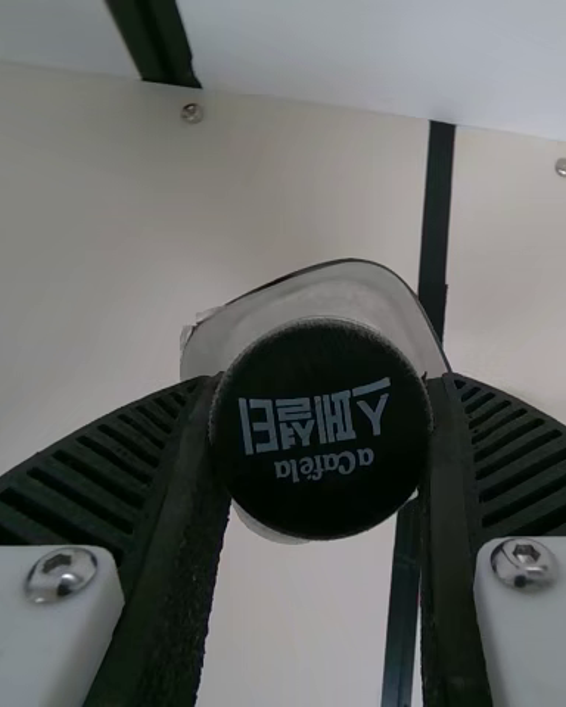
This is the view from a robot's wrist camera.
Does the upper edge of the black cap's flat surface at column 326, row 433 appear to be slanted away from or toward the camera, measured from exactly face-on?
toward the camera
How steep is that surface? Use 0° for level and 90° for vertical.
15 deg
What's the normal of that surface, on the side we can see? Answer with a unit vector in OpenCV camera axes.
x=-0.09, y=0.12, z=-0.99
